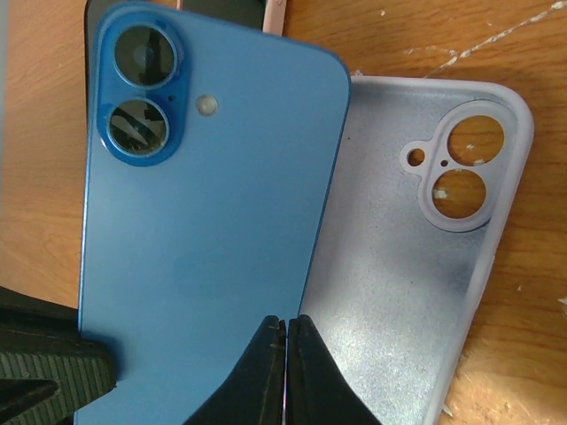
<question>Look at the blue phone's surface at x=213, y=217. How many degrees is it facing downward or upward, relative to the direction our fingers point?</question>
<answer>11° up</answer>
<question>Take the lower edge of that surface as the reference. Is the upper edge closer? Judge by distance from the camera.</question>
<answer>yes</answer>
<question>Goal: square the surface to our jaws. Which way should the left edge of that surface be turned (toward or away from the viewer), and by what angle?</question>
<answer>turn it 7° away from the viewer</answer>
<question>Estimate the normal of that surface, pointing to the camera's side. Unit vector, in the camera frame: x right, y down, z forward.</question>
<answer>x=0.10, y=0.29, z=-0.95</answer>
